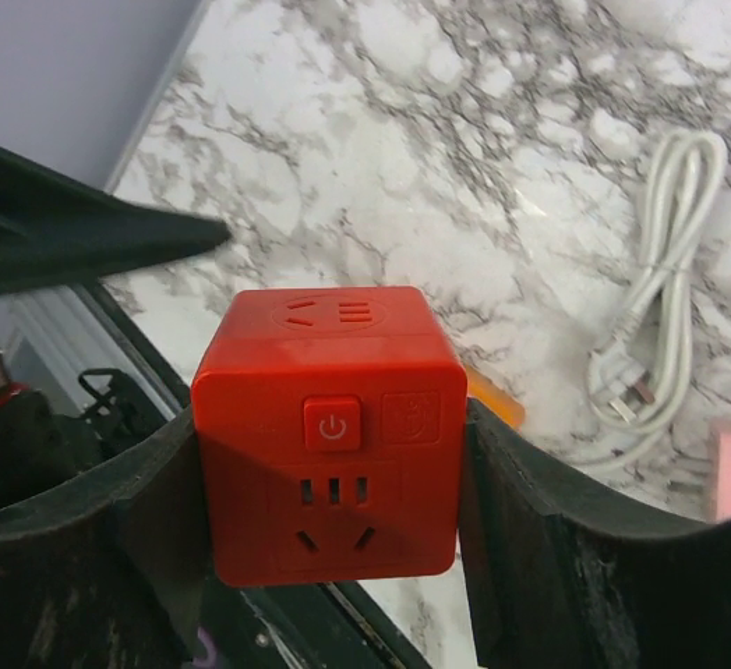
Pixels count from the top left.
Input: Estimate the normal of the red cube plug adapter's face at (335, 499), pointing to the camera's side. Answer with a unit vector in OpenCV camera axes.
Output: (0.07, 0.28, -0.96)
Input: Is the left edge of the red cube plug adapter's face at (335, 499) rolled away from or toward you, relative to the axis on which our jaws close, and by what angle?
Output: 5° toward
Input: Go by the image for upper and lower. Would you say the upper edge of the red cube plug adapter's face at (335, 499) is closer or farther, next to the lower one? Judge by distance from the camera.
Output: Closer
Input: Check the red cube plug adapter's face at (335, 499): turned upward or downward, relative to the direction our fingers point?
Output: Up
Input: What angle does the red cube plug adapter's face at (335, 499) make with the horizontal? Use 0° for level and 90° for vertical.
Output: 36°
